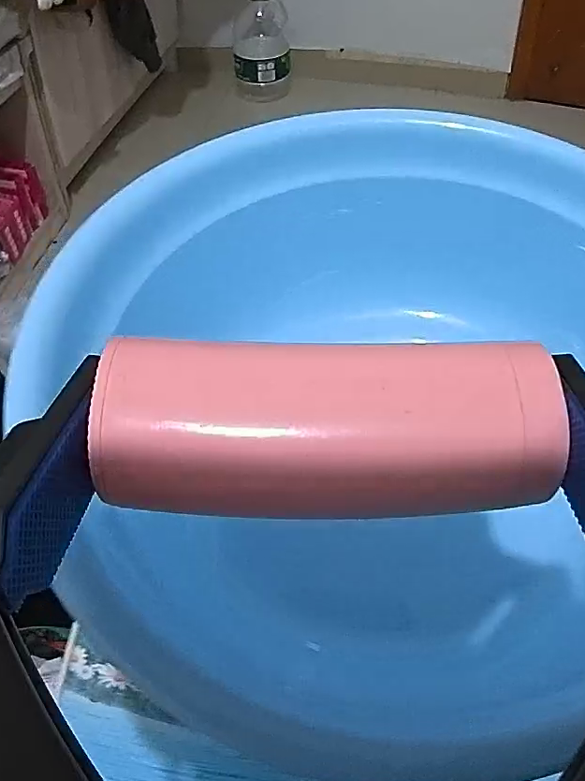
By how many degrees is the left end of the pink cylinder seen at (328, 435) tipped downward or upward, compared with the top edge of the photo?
0 deg
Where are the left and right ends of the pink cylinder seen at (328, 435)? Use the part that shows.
(89, 420) and (567, 422)
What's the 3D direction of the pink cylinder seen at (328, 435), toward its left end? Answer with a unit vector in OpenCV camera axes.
x=-1.00, y=-0.02, z=-0.01
